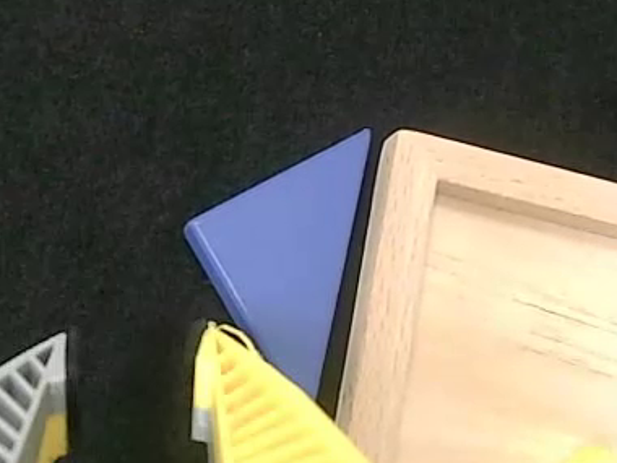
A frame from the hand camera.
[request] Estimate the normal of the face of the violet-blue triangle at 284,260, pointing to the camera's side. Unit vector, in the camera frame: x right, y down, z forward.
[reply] x=0.32, y=-0.24, z=-0.92
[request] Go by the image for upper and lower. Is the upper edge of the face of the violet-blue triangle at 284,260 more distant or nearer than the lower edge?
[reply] More distant.
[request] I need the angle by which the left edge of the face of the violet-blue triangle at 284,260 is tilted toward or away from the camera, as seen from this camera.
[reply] Toward the camera by 17°.
